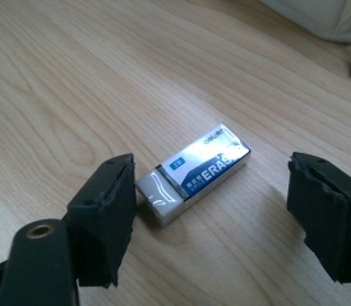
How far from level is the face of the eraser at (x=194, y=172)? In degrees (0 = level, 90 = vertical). 3 degrees
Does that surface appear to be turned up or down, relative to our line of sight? up
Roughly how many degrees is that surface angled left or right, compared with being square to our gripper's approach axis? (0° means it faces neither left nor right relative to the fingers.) 1 degree right
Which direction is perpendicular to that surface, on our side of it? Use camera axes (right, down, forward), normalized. [-0.03, -0.45, -0.89]
